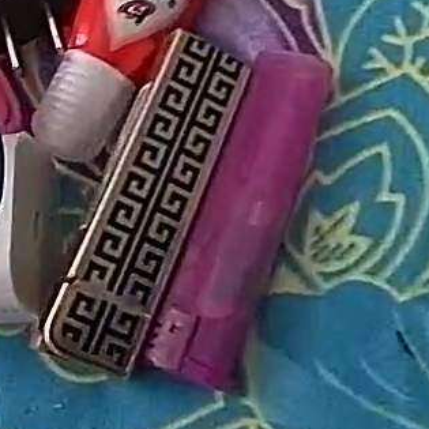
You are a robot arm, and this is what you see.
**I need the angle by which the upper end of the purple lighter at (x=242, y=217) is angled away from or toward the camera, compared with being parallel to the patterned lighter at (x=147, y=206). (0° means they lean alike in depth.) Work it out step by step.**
Ends: upper (x=302, y=51); lower (x=180, y=382)
Axis, lower to upper (right, down, forward): [0.34, -0.90, 0.26]
Other ends: upper (x=211, y=39); lower (x=82, y=371)
Other axis, lower to upper: [0.32, -0.92, 0.23]
Result: 2 degrees away

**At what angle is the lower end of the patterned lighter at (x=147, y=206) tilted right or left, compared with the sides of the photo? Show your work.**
Ends: lower (x=82, y=371); upper (x=211, y=39)
Result: 21 degrees left

